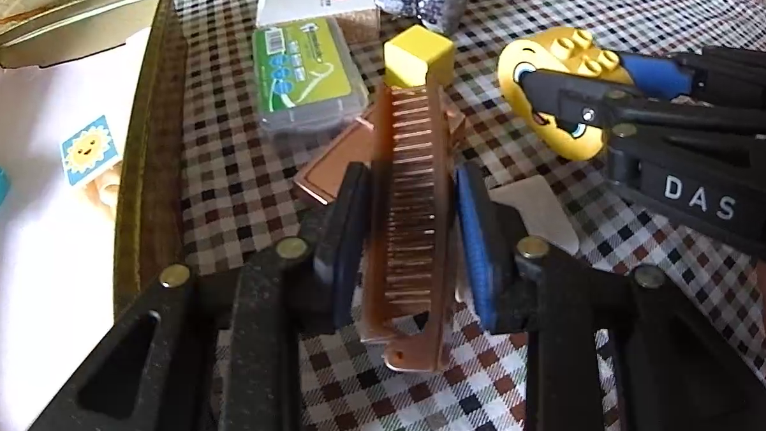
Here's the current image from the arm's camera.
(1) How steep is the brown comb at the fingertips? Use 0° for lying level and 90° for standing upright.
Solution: 13 degrees.
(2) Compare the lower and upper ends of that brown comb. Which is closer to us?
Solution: The lower end.
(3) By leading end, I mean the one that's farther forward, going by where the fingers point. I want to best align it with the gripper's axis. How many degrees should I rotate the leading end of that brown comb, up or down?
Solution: Turn it down by 38 degrees.
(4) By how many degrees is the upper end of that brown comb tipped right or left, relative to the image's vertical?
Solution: Right by 3 degrees.
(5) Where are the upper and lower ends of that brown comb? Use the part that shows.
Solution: (416,79) and (400,370)
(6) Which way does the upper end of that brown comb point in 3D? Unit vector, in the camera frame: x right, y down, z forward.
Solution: [0.08, -0.96, 0.27]
